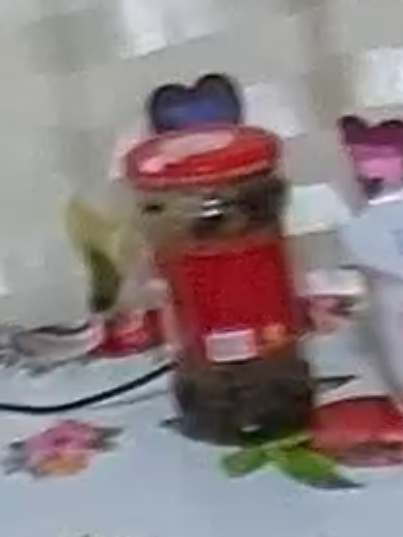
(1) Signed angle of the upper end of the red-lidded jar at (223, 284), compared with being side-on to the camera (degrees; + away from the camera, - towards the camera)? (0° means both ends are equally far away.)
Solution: -22
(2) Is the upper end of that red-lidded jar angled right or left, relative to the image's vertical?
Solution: left
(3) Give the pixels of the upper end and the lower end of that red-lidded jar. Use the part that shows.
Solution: (196, 128) and (248, 441)
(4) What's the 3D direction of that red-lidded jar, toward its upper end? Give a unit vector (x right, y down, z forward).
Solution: [-0.15, -0.92, -0.36]
